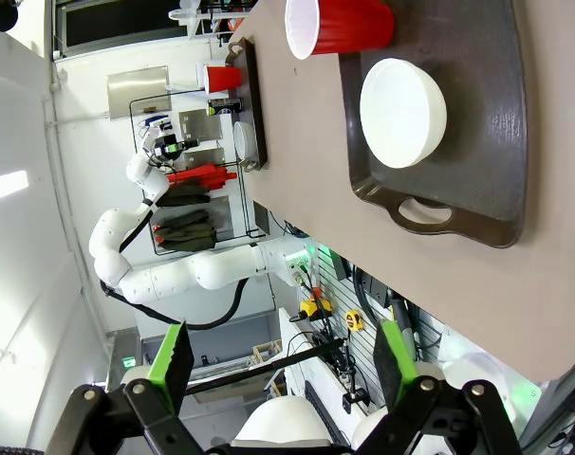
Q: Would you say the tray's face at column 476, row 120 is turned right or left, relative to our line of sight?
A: Left
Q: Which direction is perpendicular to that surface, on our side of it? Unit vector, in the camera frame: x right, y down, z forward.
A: x=-0.93, y=0.20, z=-0.32
